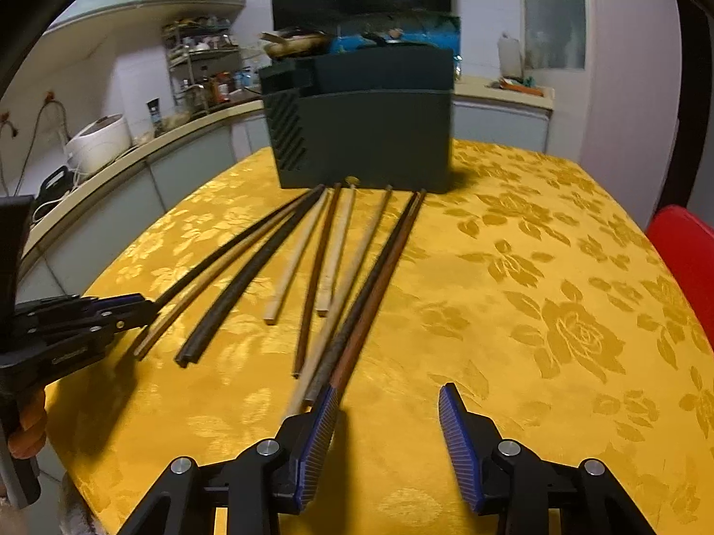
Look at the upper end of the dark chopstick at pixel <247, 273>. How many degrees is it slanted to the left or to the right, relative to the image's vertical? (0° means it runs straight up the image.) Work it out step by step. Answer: Ends: upper <324, 187>; lower <182, 367>
Result: Right by 38°.
